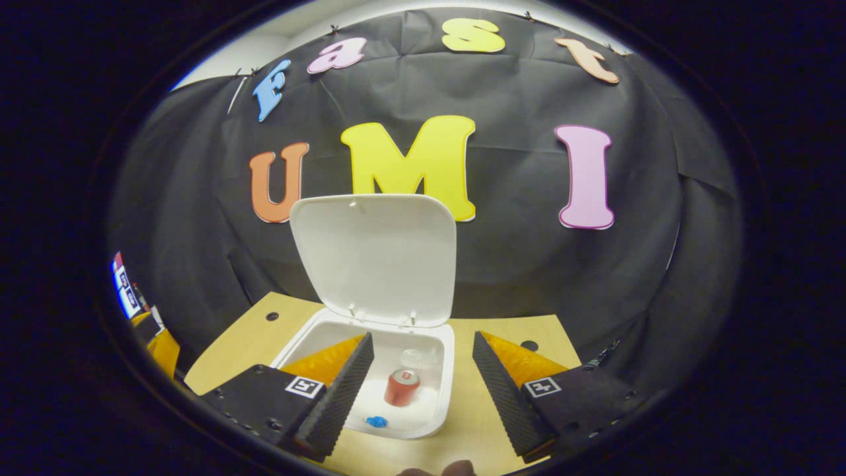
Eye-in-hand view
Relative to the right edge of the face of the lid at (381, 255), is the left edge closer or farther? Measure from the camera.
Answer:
farther
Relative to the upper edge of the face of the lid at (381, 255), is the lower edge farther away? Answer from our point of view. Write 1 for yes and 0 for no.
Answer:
1
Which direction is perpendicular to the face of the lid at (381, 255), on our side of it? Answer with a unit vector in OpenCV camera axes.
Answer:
[-0.11, 0.47, -0.87]
